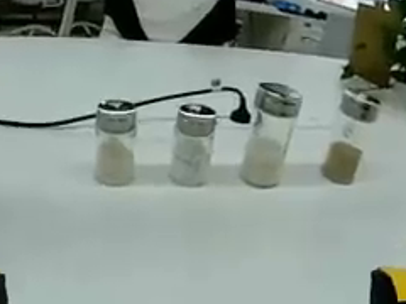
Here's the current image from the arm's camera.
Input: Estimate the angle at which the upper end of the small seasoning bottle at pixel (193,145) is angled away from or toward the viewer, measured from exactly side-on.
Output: 24 degrees toward the viewer
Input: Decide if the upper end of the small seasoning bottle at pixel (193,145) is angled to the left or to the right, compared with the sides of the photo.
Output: to the right
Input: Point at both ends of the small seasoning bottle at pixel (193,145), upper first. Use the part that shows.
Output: (199,104) and (187,186)
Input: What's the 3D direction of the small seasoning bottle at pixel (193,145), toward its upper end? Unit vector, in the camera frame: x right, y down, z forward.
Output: (0.14, -0.90, -0.42)
